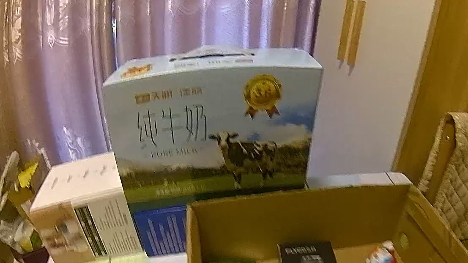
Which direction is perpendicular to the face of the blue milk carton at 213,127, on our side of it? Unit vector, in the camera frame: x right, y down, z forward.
(0.05, 0.40, -0.91)

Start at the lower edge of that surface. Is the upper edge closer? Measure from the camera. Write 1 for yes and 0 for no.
1

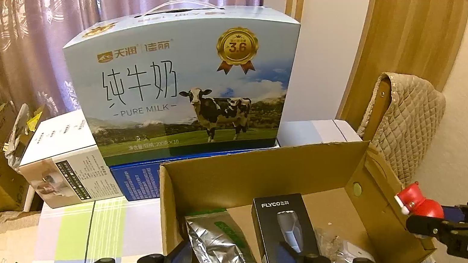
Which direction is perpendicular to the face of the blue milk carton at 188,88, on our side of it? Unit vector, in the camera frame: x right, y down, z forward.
(0.18, 0.61, -0.77)

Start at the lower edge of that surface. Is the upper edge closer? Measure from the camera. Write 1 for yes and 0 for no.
1

